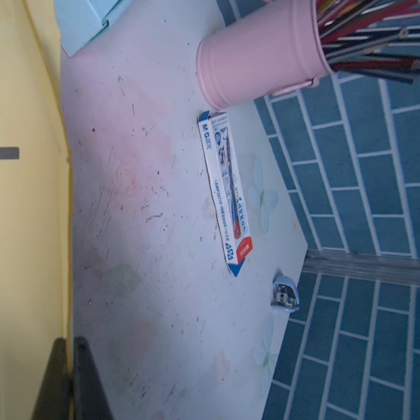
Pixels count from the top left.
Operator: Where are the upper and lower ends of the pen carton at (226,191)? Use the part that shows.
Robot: (210,110) and (243,276)
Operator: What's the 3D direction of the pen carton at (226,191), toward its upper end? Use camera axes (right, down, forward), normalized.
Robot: [-0.18, -0.94, -0.29]
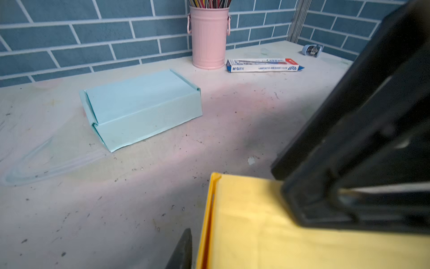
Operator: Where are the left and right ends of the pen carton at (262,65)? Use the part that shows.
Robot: (226,66) and (304,64)
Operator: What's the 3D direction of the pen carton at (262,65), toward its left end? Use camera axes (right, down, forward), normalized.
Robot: [-0.99, 0.06, -0.13]
